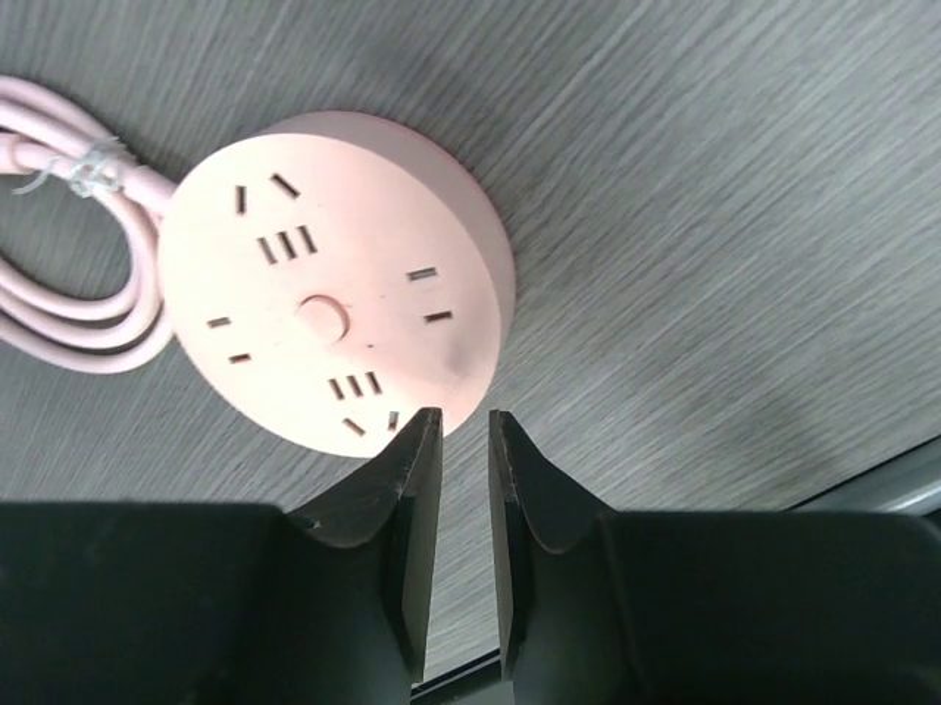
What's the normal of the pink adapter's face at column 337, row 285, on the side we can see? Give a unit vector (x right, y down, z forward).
(-0.18, 0.50, -0.85)

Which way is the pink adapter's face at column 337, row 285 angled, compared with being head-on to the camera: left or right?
left

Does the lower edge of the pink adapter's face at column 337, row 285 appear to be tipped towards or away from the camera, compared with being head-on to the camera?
away from the camera

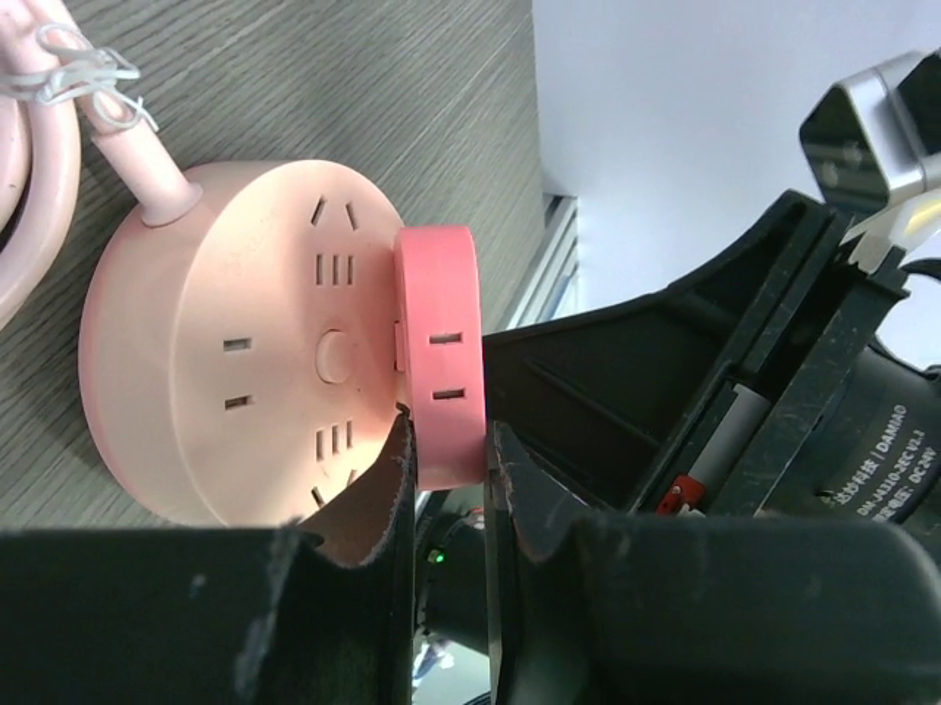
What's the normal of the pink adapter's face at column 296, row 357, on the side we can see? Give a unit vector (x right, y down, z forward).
(0.87, 0.15, -0.47)

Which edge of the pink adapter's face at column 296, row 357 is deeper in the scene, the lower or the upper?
the lower edge

